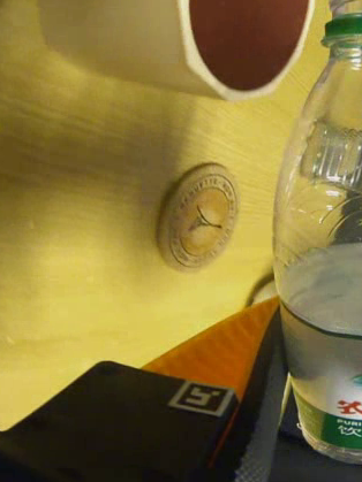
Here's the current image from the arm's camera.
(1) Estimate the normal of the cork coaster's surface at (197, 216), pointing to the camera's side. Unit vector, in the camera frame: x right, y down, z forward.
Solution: x=0.69, y=0.22, z=-0.69
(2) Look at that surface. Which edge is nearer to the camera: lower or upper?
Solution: Upper
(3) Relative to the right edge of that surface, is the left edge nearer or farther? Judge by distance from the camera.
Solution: Nearer
